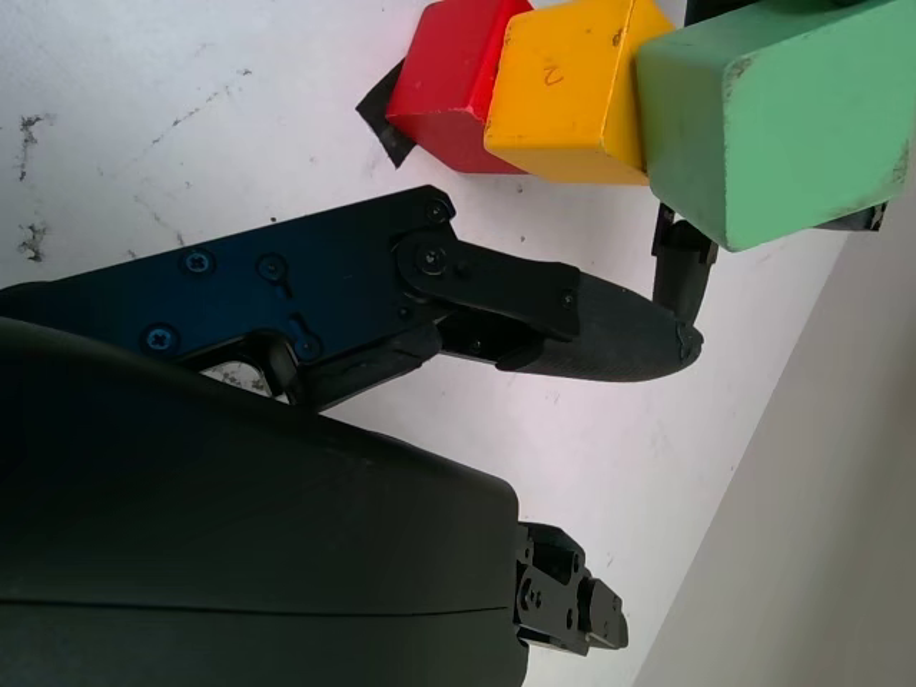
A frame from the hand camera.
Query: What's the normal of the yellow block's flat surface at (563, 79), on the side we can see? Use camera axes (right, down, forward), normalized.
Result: [-0.66, -0.07, -0.75]
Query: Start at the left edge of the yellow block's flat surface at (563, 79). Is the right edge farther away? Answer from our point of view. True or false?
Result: false
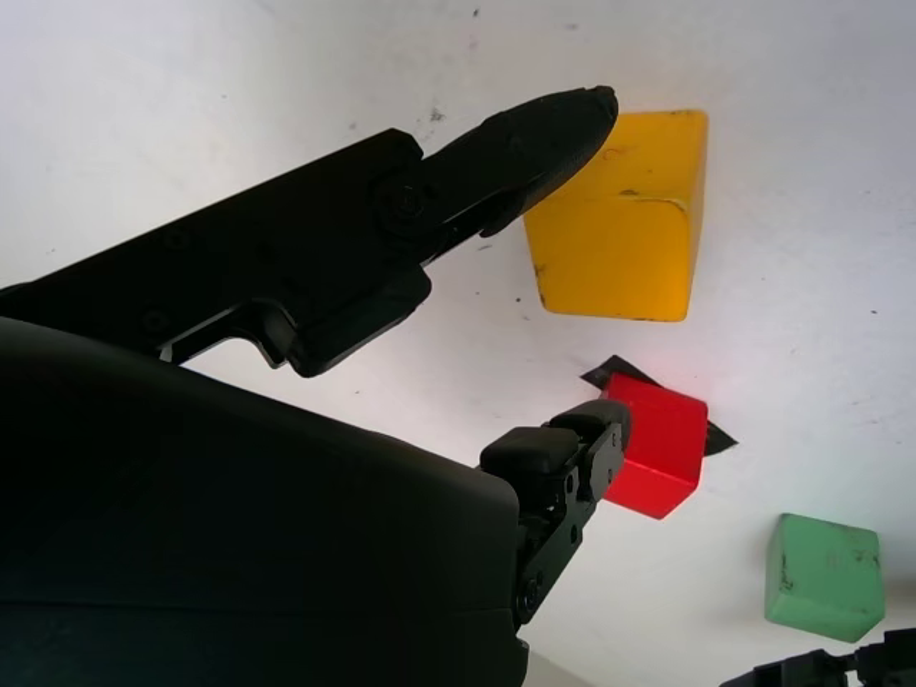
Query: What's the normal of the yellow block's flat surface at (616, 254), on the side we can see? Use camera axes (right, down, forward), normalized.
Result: [-0.39, 0.71, -0.59]
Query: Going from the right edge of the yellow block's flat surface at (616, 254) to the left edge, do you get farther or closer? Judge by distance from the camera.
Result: farther
